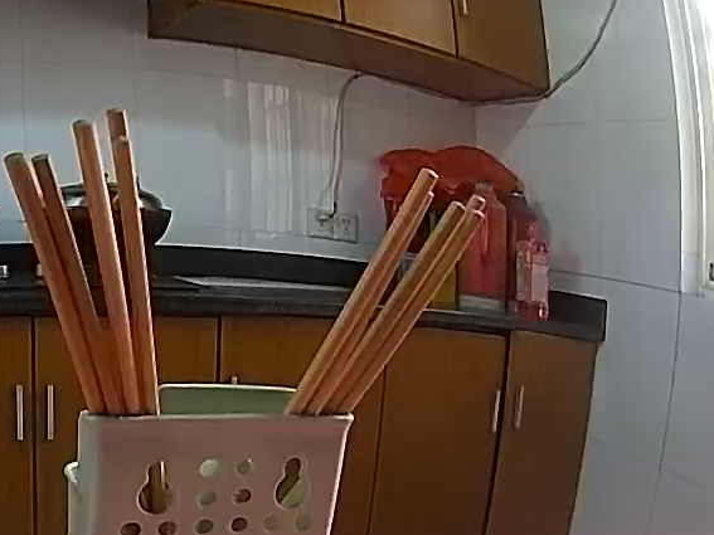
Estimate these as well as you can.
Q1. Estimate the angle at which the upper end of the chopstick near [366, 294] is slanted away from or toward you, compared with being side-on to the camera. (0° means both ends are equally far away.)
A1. 8 degrees toward

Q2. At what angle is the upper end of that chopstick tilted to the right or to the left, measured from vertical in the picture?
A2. 29 degrees right

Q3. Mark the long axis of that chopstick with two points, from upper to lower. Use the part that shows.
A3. [433, 170] and [294, 417]

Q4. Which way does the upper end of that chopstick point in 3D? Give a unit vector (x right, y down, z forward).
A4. x=0.50, y=-0.86, z=-0.11

